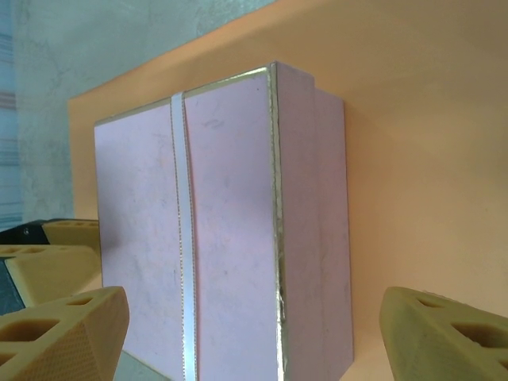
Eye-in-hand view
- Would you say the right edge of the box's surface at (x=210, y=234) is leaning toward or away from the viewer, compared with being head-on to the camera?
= Toward the viewer
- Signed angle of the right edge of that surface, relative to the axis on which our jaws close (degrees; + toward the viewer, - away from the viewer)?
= 38
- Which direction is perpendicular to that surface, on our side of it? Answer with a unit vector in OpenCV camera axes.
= [-0.63, 0.06, -0.78]
